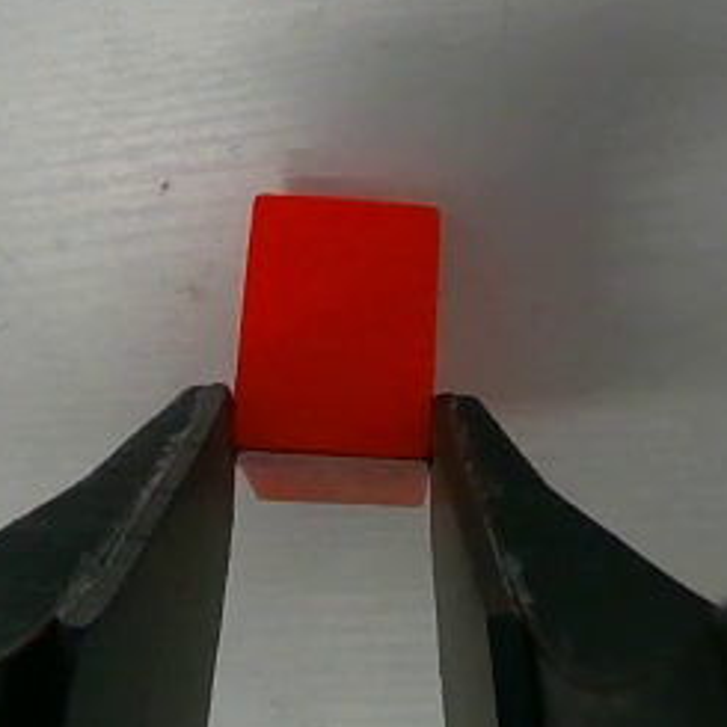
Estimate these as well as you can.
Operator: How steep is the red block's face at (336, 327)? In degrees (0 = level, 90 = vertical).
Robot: 37 degrees
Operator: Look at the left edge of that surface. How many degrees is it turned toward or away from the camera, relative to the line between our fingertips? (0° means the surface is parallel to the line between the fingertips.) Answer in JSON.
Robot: {"direction": "none", "degrees": 0}
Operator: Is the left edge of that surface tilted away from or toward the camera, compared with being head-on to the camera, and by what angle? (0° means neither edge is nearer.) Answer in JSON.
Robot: {"direction": "away", "degrees": 2}
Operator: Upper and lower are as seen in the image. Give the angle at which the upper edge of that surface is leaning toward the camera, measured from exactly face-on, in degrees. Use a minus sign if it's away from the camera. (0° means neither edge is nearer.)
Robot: -10
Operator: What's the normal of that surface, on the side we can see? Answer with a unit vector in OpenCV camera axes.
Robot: (-0.01, -0.14, -0.99)
